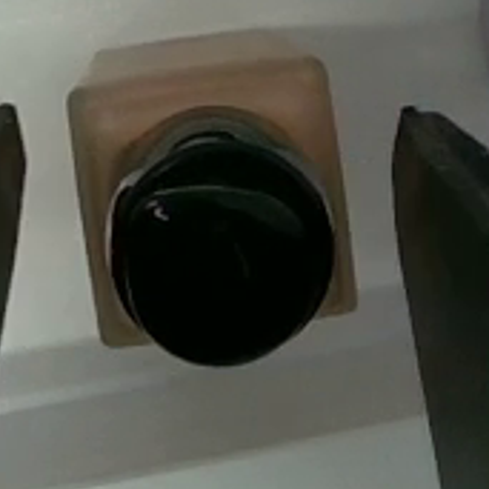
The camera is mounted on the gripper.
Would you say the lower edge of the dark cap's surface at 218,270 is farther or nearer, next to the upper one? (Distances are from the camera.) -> farther
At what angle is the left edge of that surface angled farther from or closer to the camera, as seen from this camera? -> closer to the camera by 2°
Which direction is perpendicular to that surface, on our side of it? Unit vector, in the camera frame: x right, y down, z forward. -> (0.05, 0.28, -0.96)
